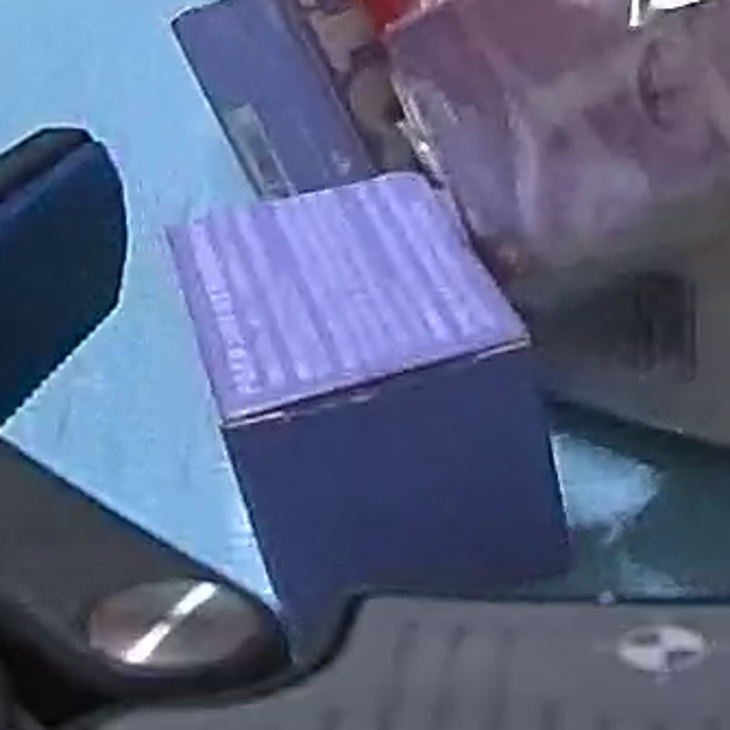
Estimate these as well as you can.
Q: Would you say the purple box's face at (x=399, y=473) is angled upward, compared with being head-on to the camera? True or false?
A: False.
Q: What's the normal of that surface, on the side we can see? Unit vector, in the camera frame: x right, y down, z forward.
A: (0.19, 0.52, -0.83)
